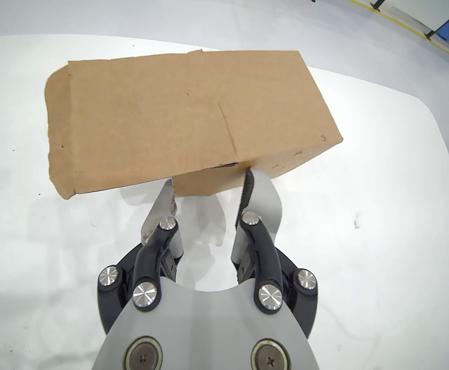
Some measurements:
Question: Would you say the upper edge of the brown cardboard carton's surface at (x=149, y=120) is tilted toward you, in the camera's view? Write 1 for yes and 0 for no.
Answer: 0

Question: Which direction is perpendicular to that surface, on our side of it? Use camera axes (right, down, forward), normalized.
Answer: [0.21, -0.18, -0.96]

